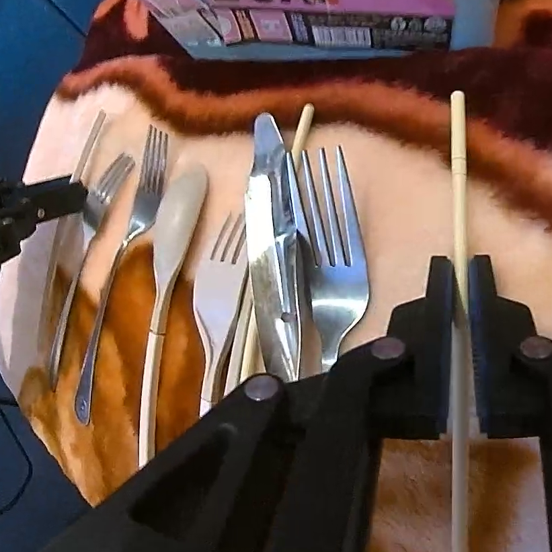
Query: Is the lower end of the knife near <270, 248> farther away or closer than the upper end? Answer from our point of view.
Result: Closer
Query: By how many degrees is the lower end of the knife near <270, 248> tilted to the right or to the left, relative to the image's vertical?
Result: 3° to the right
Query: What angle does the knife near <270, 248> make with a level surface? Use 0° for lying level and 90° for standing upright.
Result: 4°
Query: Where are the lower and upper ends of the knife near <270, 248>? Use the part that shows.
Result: <285, 381> and <270, 113>
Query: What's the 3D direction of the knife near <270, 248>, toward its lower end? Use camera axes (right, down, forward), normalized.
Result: x=0.06, y=0.99, z=-0.15
